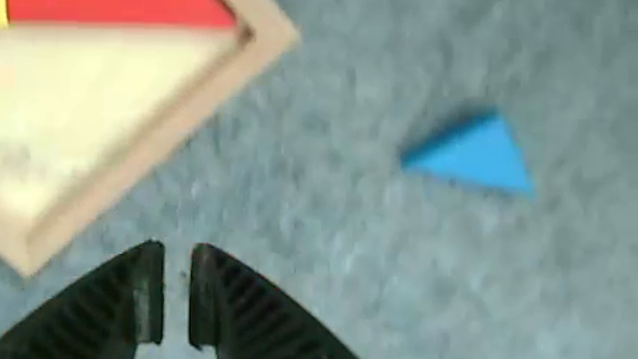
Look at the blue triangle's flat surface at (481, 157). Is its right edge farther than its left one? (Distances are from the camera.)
yep
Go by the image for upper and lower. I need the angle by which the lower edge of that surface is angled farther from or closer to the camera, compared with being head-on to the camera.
farther by 23 degrees
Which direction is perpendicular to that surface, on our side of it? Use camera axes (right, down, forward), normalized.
(0.21, 0.39, -0.90)
